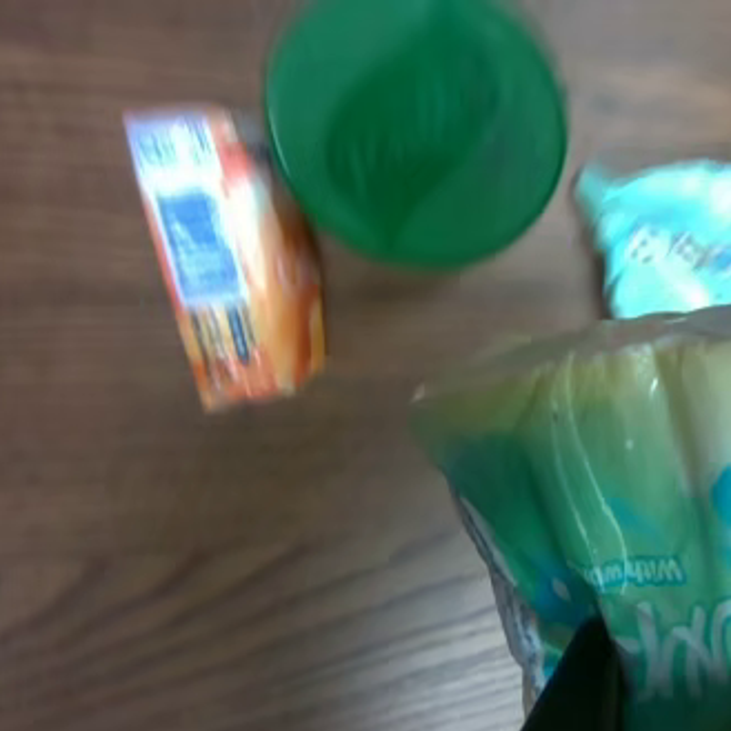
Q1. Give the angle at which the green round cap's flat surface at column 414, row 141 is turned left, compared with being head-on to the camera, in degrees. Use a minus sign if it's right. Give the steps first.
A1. Normal (right, down, forward): (-0.15, 0.13, -0.98)
Result: 5

